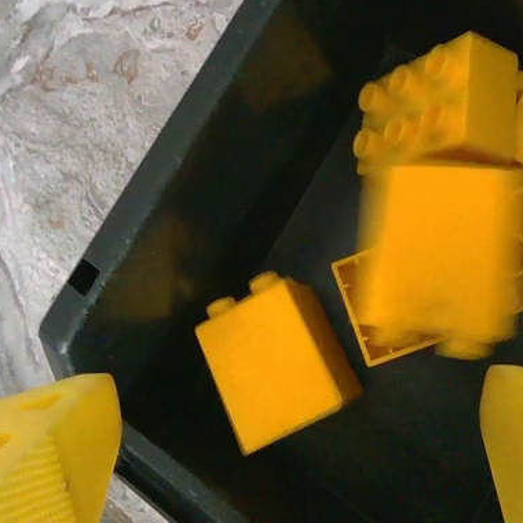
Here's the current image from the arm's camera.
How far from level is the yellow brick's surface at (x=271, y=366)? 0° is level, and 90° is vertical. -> 1 deg.
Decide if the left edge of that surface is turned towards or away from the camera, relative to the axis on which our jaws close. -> Away.
